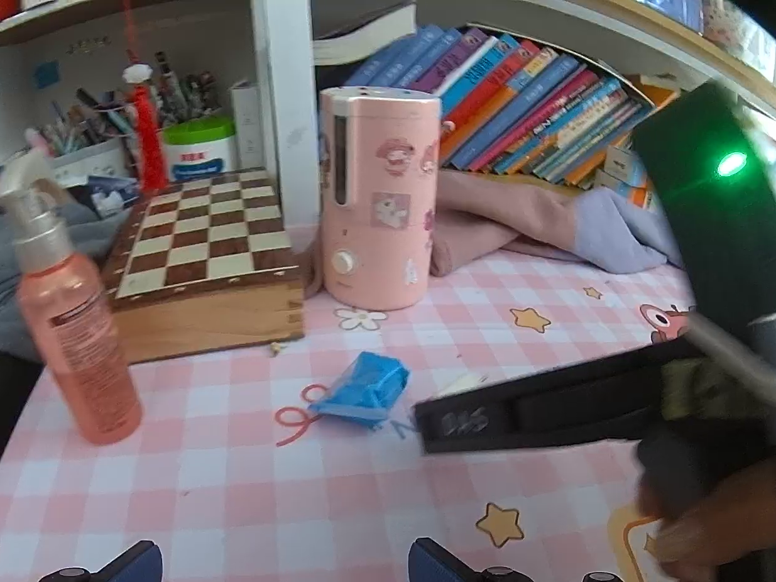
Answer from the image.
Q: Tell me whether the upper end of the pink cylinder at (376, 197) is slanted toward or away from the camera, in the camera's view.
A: toward
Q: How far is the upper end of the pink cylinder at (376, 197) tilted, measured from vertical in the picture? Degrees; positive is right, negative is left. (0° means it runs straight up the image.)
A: 2
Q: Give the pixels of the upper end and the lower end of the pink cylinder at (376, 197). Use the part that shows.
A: (379, 87) and (371, 309)
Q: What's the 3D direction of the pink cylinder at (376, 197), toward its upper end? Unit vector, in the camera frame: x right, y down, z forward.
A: [0.08, -0.86, -0.50]
